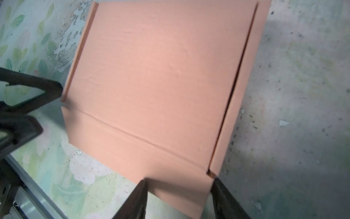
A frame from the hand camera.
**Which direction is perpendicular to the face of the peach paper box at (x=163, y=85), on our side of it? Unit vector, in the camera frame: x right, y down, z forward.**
x=-0.34, y=-0.16, z=-0.93

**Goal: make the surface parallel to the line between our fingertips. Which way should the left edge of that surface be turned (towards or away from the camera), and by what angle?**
turn it towards the camera by 19 degrees

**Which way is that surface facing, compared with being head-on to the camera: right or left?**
left

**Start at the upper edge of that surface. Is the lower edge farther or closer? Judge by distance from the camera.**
closer

